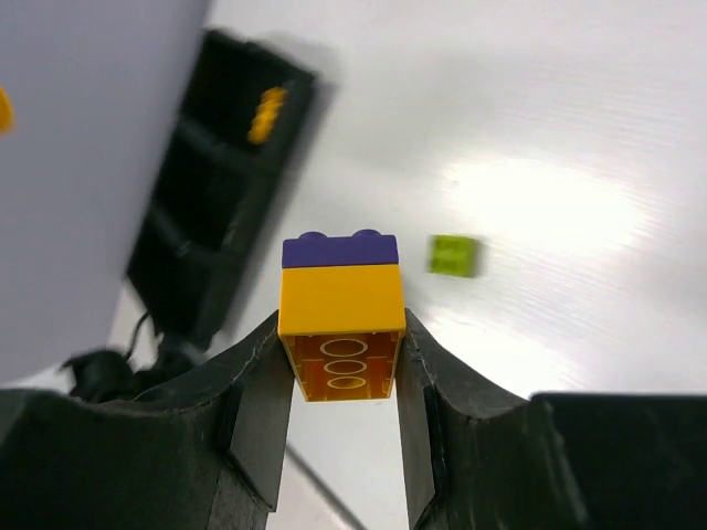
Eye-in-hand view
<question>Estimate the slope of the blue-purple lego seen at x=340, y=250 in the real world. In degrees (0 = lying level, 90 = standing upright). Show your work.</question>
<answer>Ends: right x=397, y=247; left x=281, y=253
Axis, left to right (right, down, forward): [1.00, -0.05, 0.08]
Up: [-0.67, -0.09, -0.74]
Result: 46°</answer>
